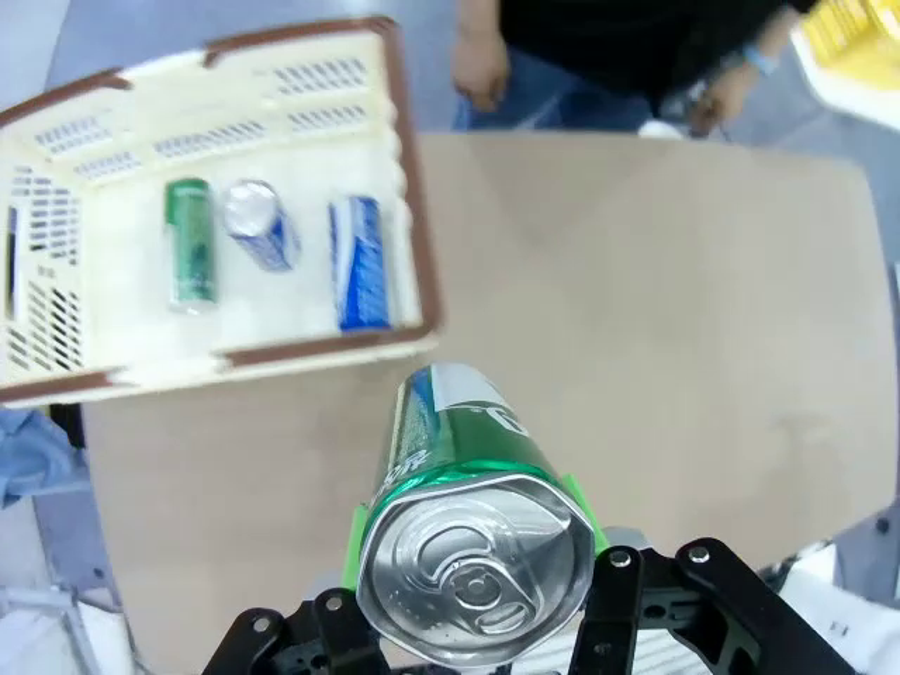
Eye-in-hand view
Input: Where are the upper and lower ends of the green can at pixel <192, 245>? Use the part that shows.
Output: <189, 177> and <198, 312>
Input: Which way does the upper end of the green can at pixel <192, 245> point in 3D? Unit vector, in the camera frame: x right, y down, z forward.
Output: (-0.15, -0.99, 0.02)
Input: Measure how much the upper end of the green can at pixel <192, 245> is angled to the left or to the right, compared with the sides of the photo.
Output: 4 degrees left
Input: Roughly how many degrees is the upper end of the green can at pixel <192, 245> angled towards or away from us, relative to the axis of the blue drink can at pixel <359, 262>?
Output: 2 degrees away
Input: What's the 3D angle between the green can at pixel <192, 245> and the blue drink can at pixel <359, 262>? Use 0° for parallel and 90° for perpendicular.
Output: 2 degrees
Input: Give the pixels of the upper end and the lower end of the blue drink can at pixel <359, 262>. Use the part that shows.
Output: <353, 195> and <366, 329>
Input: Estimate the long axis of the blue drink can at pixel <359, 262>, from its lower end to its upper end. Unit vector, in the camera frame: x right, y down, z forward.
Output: (-0.11, -0.99, 0.00)
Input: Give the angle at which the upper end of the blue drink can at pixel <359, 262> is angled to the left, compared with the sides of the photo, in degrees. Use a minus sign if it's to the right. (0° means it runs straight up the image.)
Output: 5
